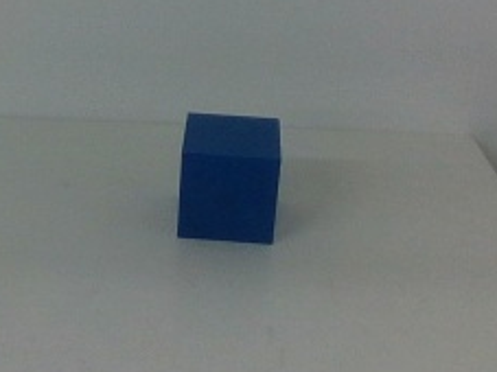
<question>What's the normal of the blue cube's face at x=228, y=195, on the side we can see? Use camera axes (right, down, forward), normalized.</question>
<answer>x=0.01, y=0.60, z=-0.80</answer>
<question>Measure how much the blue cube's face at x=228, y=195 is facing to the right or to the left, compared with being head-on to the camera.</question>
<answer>0°</answer>
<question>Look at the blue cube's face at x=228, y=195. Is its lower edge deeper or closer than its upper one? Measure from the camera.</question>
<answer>deeper</answer>
